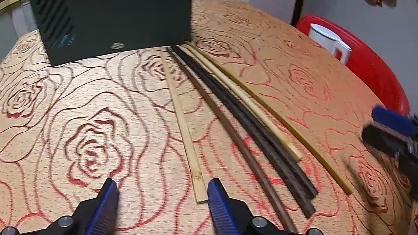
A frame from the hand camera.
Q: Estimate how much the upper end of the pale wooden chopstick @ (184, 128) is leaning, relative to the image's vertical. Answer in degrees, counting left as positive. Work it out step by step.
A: Ends: upper (161, 54); lower (203, 202)
Result: 16
